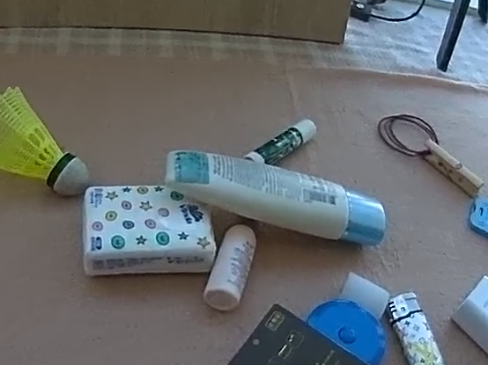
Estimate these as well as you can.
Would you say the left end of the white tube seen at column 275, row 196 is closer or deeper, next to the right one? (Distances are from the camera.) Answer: Closer.
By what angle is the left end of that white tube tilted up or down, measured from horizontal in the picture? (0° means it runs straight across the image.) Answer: 16° up.
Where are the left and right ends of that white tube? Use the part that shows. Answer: column 165, row 165 and column 385, row 228
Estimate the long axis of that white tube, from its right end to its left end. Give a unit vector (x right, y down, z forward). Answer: [-0.95, -0.27, -0.19]
